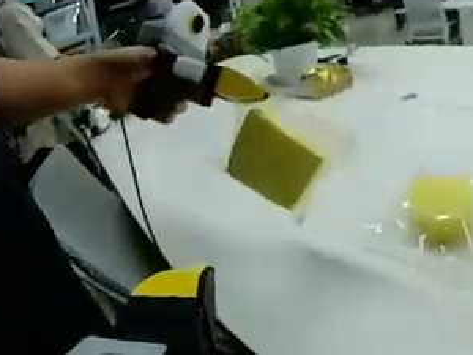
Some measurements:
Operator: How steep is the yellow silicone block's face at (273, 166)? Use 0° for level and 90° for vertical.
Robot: 73 degrees
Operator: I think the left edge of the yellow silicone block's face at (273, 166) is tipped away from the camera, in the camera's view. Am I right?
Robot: yes
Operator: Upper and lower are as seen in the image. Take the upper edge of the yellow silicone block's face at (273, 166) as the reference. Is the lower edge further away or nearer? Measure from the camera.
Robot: further away
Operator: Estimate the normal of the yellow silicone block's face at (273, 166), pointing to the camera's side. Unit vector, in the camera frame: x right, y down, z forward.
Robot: x=-0.46, y=0.26, z=-0.85
